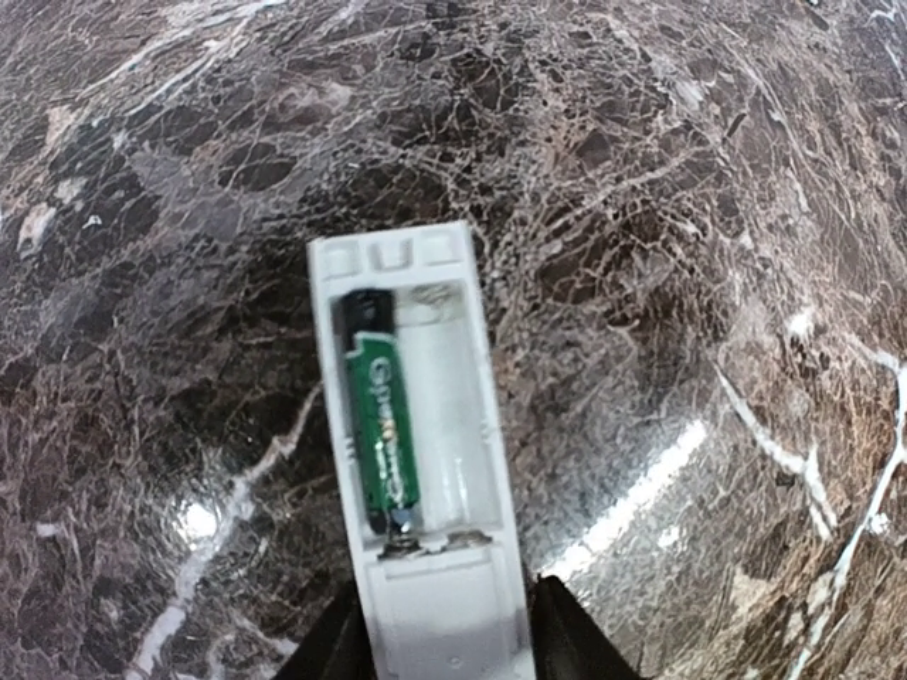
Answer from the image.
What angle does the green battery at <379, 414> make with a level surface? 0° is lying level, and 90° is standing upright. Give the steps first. Ends: upper <364, 289>; lower <396, 539>
Axis, lower to upper (right, down, forward): [-0.14, -0.97, 0.18]
Up: [0.12, -0.17, -0.98]
Result: 2 degrees
